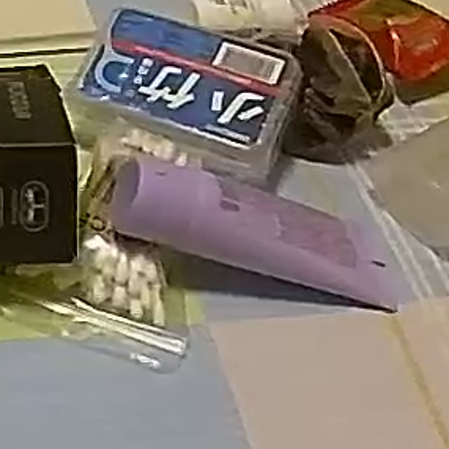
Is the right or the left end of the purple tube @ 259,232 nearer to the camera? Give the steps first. Ends: right 404,281; left 112,185
Axis, left to right (right, down, forward): [0.85, 0.27, 0.45]
Result: left
